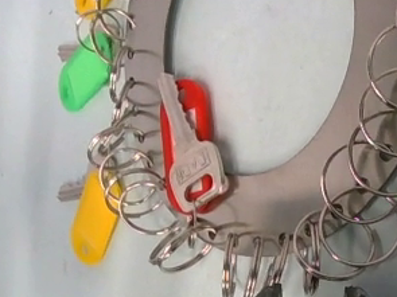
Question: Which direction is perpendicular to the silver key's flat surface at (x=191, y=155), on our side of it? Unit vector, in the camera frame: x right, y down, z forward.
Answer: (-0.72, -0.14, -0.68)

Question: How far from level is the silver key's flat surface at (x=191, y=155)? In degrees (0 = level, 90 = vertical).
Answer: 6 deg

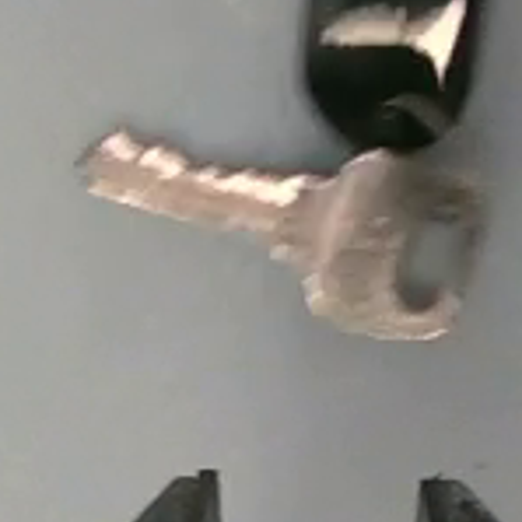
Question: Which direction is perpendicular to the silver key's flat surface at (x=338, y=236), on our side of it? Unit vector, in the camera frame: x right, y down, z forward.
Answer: (-0.21, 0.29, -0.93)

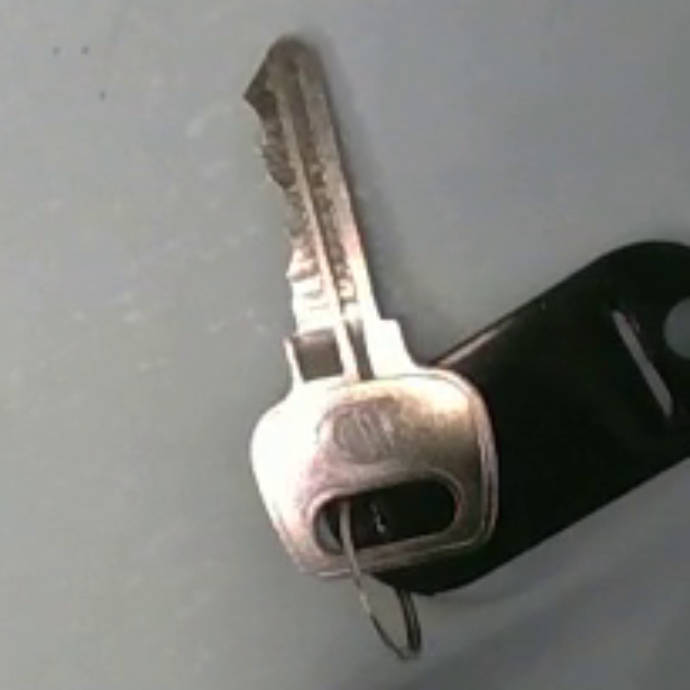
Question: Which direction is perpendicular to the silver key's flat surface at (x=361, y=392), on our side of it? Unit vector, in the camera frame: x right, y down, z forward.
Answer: (-0.16, 0.08, -0.98)

